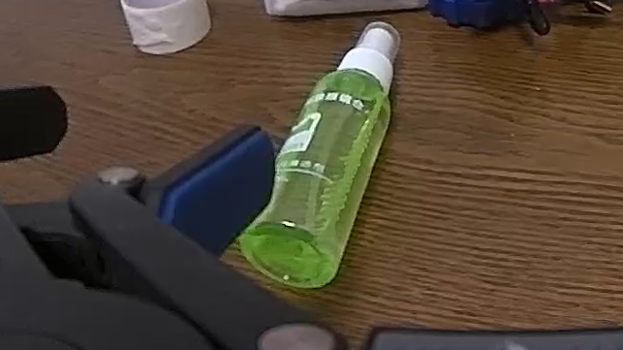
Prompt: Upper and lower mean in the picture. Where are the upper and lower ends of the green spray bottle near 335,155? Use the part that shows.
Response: 385,22 and 289,288

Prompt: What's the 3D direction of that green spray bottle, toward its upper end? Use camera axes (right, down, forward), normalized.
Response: [0.27, -0.69, 0.67]

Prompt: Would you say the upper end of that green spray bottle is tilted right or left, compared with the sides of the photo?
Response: Right

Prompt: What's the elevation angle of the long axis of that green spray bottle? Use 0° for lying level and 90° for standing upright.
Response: 1°

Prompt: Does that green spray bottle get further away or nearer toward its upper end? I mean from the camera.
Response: Further away

